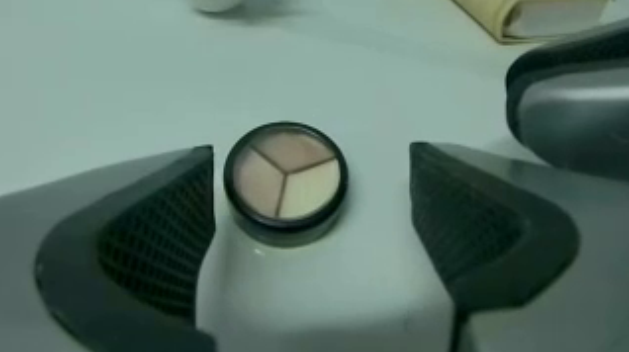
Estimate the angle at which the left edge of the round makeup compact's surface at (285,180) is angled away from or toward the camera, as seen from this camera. 0 deg
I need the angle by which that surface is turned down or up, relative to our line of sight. 28 deg up
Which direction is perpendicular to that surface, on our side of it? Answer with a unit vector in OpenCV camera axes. x=0.07, y=-0.48, z=-0.88
